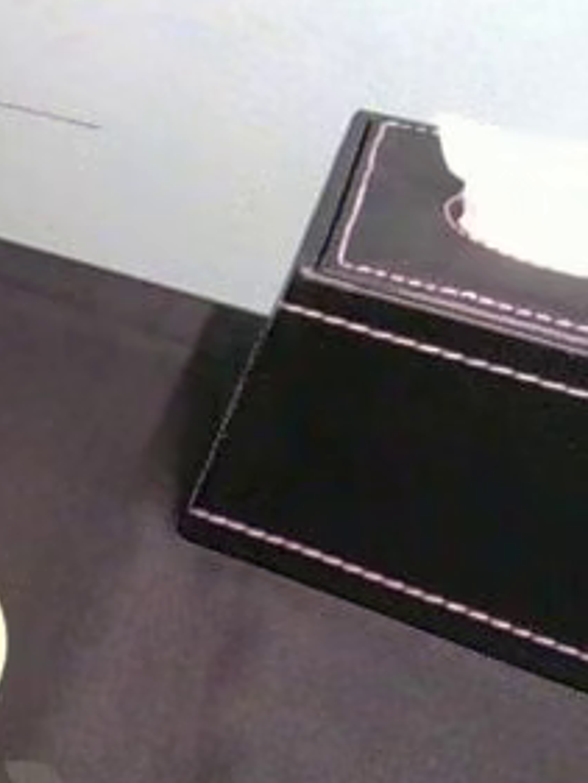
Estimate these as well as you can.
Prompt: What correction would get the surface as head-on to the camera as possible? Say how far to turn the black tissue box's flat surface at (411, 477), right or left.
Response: turn it right by 6°

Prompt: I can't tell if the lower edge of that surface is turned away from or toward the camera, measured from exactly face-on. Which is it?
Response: away

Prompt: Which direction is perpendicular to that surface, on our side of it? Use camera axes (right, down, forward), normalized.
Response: (-0.15, 0.51, -0.84)

